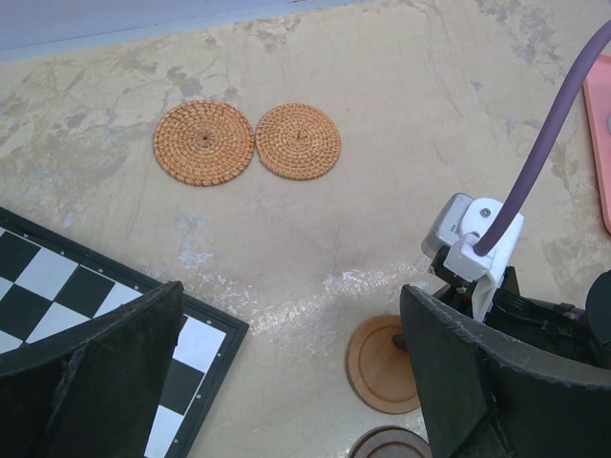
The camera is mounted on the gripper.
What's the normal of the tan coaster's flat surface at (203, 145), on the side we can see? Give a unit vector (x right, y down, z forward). x=0.14, y=-0.35, z=-0.93
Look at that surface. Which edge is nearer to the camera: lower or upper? the lower edge
